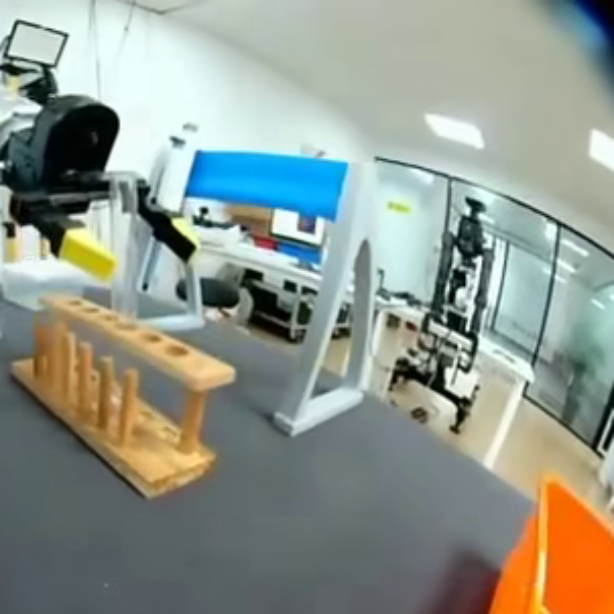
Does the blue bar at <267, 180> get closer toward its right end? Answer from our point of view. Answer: yes
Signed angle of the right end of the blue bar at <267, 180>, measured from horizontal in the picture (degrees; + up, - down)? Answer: -8
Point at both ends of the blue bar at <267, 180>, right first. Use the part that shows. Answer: <347, 195> and <186, 174>
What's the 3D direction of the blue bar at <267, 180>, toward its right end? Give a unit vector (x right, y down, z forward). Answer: [0.82, 0.29, -0.50]
